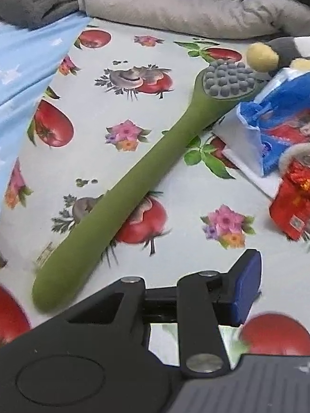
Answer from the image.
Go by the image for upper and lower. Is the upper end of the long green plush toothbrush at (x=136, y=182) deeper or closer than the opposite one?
Deeper.
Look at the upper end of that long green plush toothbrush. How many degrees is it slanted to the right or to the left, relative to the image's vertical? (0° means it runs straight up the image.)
Right by 40°.
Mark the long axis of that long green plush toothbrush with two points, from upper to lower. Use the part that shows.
(x=248, y=63) and (x=40, y=311)
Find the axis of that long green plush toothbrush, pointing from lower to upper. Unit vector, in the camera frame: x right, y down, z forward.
(0.51, -0.67, 0.54)
